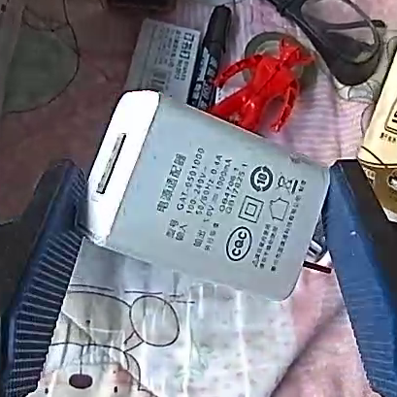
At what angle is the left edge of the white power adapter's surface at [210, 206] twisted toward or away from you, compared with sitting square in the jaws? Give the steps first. Normal (right, down, forward): x=0.40, y=0.15, z=-0.90
Line between the fingertips: x=1.00, y=0.00, z=0.01
Result: Toward by 23 degrees.
